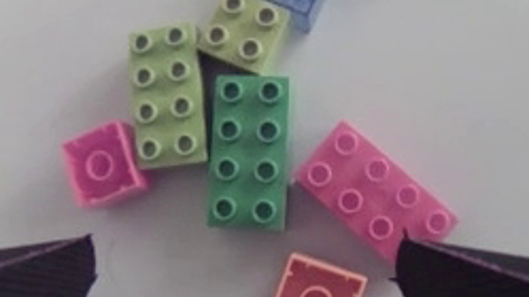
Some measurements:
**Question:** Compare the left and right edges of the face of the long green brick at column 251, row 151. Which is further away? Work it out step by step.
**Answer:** Normal (right, down, forward): x=-0.14, y=-0.15, z=-0.98
Result: Left

